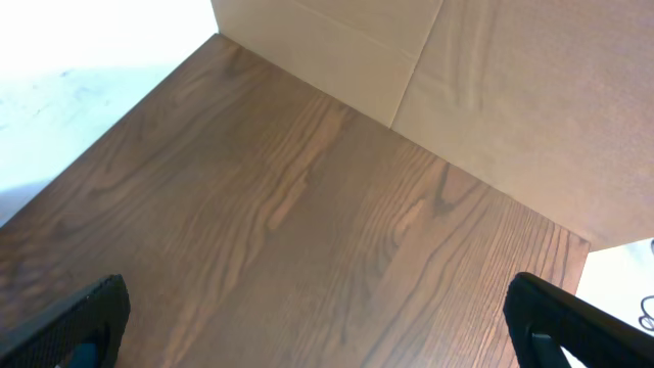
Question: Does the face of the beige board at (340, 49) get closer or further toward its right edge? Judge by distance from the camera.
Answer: closer

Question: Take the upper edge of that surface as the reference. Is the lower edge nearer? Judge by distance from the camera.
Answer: nope

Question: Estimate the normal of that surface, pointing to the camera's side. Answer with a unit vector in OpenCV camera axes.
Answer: x=-0.56, y=0.75, z=-0.35

